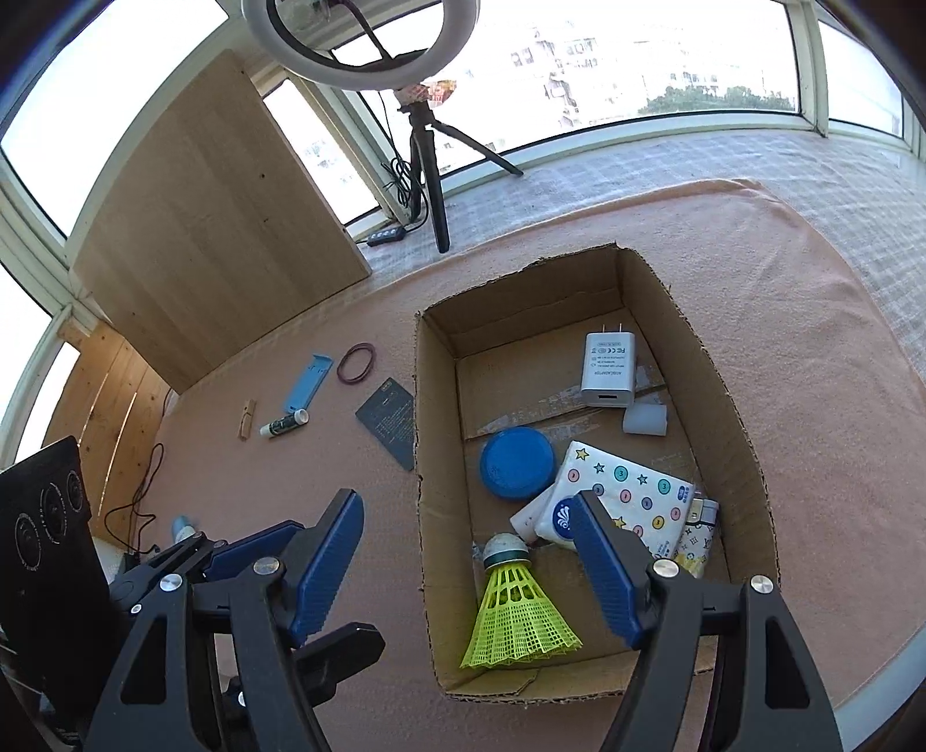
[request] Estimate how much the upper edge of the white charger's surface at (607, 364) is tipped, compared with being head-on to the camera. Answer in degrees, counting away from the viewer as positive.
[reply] 34
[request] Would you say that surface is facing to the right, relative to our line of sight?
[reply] No.
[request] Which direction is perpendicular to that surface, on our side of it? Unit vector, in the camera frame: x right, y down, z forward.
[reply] [-0.45, -0.52, -0.73]
